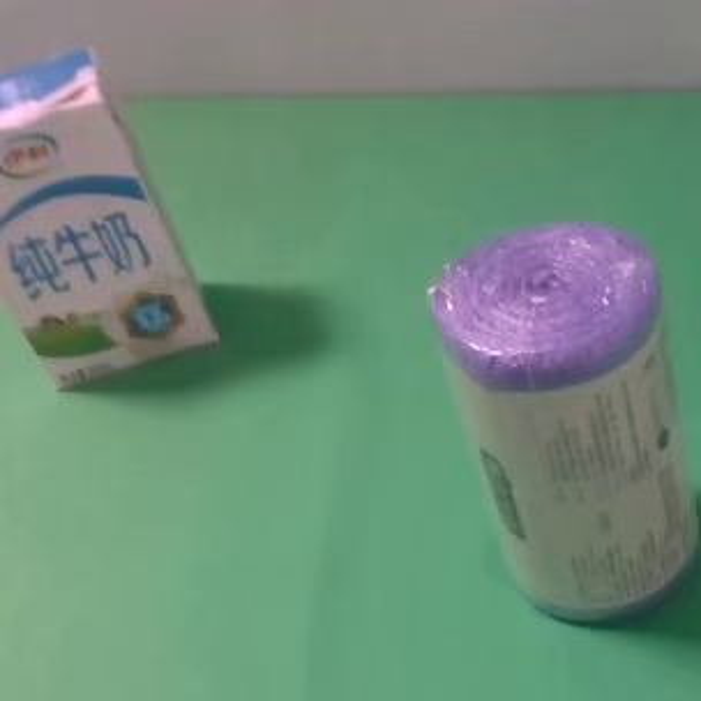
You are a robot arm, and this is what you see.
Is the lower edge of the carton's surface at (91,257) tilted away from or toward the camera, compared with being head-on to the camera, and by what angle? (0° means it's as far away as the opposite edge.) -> 31 degrees away from the camera
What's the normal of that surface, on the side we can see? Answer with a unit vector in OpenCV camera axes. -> x=0.21, y=0.56, z=-0.80
